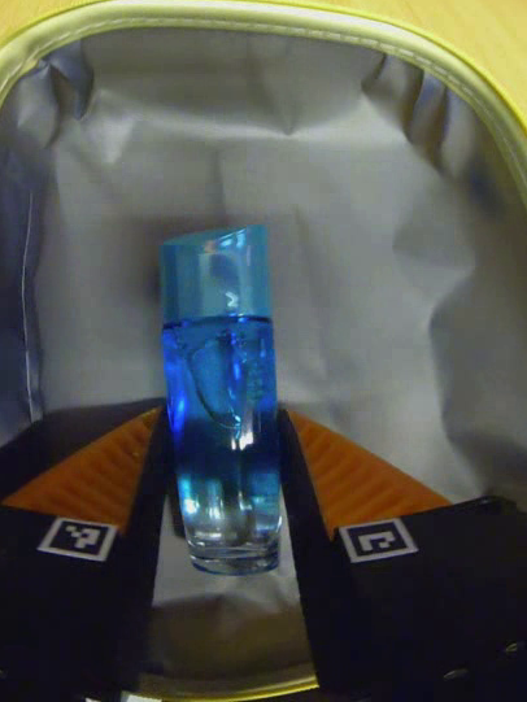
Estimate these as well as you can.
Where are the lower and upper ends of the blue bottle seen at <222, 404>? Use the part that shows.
<237, 576> and <208, 228>

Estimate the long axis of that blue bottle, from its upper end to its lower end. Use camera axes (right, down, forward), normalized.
[0.07, 0.99, 0.13]

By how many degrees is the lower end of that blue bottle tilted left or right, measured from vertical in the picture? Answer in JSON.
{"direction": "right", "degrees": 5}

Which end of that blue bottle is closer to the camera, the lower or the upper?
upper

